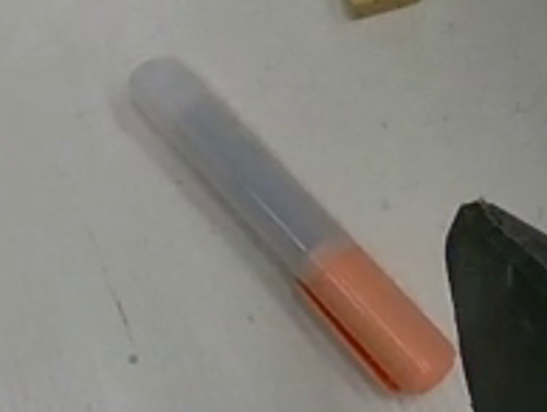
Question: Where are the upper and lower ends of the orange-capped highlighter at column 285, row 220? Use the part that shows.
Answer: column 142, row 63 and column 436, row 384

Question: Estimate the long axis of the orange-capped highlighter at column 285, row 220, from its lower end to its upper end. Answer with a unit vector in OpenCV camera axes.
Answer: [-0.61, -0.67, 0.43]

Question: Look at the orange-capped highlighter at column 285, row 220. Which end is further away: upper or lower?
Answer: upper

